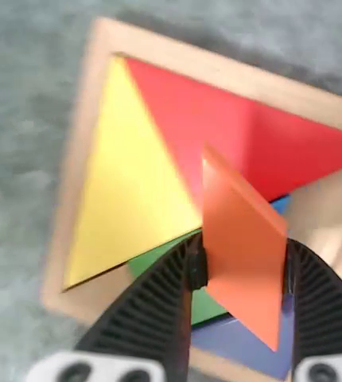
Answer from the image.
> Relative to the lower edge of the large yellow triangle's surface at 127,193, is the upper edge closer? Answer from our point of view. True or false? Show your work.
Normal (right, down, forward): x=-0.44, y=0.19, z=-0.88
Result: true
